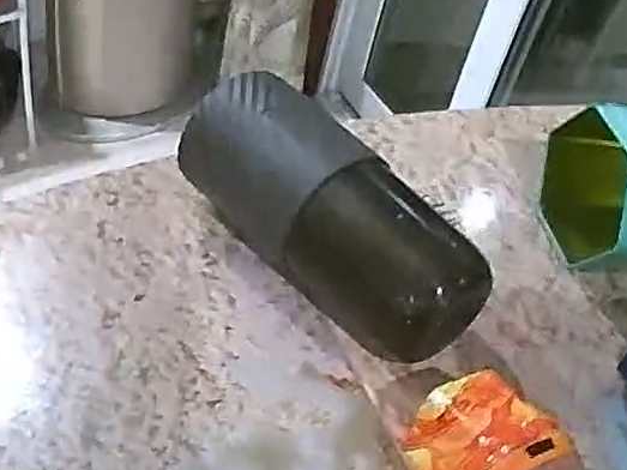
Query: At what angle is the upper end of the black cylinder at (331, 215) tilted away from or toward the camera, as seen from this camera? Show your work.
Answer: Ends: upper (213, 89); lower (447, 345)
Axis, lower to upper (right, down, forward): x=-0.61, y=-0.69, z=0.39
Result: away by 25°
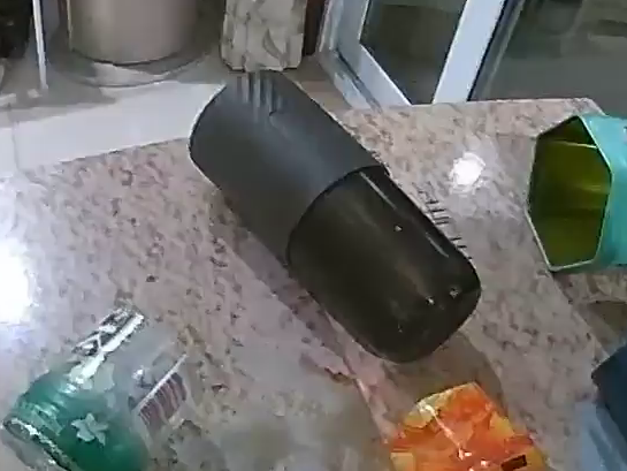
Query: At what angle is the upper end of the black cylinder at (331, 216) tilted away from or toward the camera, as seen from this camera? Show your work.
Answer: Ends: upper (217, 93); lower (441, 344)
Axis, lower to upper (right, down, forward): x=-0.62, y=-0.72, z=0.33
Result: away by 20°
